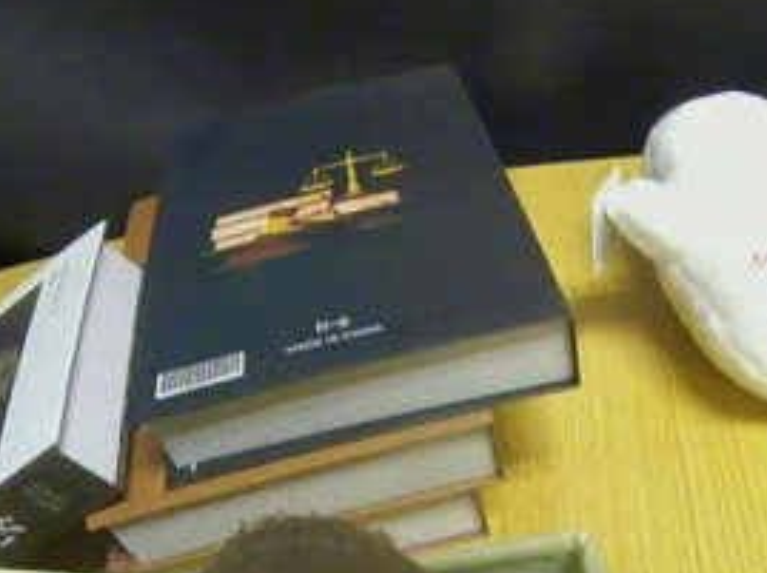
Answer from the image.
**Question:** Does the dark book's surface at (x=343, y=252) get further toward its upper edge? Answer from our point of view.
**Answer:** yes

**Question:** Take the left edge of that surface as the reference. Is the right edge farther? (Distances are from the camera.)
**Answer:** no

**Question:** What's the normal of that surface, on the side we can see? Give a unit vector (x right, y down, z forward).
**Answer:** (-0.21, -0.76, -0.61)

